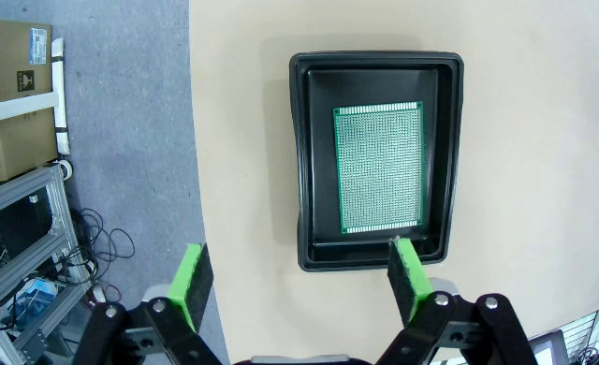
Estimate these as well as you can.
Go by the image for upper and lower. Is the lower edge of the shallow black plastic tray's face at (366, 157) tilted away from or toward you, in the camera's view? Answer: Away from me
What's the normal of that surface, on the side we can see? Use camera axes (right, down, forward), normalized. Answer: x=-0.02, y=0.35, z=-0.94
